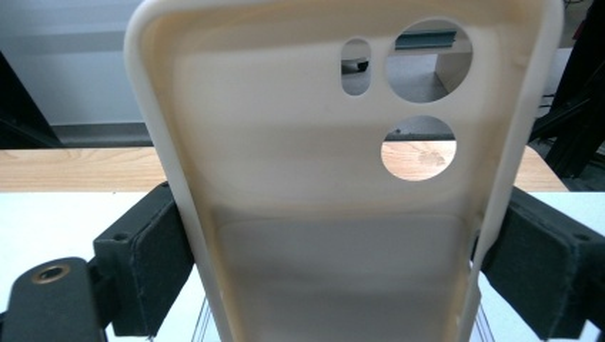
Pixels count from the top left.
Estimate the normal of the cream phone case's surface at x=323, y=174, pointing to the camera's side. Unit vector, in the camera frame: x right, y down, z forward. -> [-0.05, 0.42, -0.90]
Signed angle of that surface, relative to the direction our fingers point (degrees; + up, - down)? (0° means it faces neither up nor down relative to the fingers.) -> -7
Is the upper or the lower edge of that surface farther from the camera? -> lower
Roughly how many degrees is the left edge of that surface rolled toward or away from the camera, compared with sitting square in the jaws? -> 3° away
